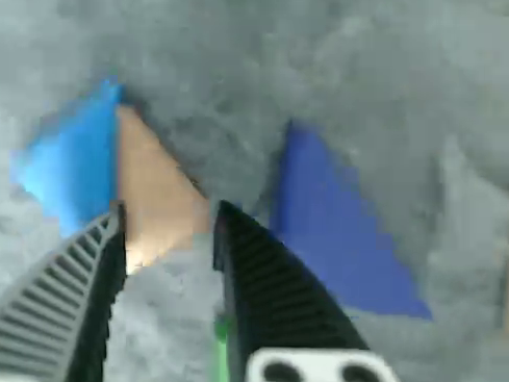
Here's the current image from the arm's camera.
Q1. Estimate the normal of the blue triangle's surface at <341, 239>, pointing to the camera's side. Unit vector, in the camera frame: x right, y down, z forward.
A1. [0.27, 0.33, -0.90]

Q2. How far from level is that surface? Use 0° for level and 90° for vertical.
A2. 7 deg

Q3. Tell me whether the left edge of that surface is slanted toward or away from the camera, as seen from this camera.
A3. toward

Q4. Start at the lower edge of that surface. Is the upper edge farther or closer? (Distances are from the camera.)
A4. closer

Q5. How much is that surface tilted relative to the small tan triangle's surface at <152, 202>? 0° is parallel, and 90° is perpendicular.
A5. 6 deg

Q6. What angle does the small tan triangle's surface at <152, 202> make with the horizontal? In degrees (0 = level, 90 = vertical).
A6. 5 deg

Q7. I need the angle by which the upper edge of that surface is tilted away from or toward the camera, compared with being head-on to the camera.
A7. 19 deg toward

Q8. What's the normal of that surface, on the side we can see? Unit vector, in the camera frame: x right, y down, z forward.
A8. [0.18, 0.31, -0.94]

